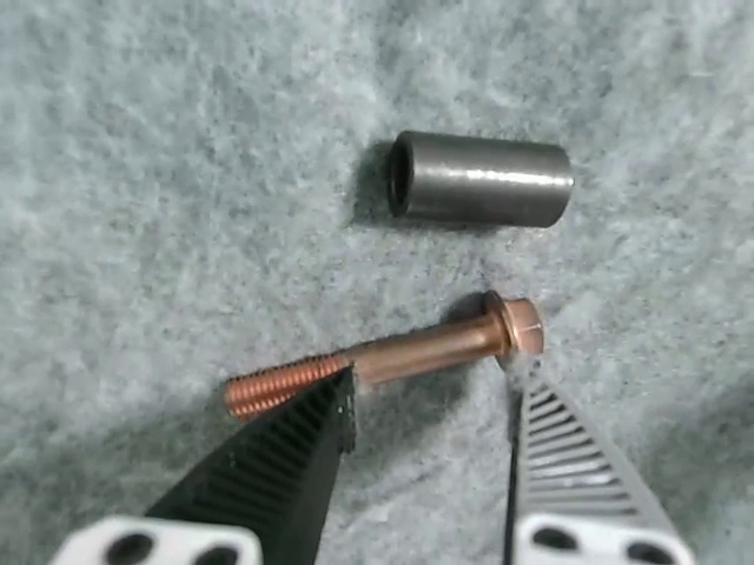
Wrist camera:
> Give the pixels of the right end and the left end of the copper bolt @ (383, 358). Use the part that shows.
(540, 323) and (223, 394)
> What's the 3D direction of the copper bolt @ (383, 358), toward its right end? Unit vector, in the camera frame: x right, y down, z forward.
[0.97, -0.20, 0.12]
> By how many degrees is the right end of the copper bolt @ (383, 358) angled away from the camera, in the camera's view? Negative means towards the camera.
6
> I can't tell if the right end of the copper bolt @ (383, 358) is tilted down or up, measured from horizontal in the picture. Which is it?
Up.
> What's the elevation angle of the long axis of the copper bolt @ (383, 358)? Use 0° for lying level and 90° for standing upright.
3 deg.
